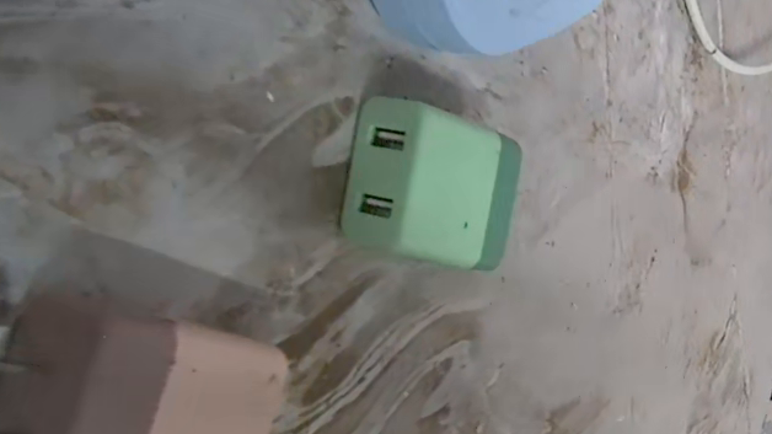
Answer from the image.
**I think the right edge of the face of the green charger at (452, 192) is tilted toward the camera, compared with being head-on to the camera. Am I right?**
No.

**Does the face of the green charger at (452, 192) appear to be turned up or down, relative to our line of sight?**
Down.

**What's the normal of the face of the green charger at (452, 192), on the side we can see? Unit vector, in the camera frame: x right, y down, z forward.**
(0.64, 0.14, -0.76)

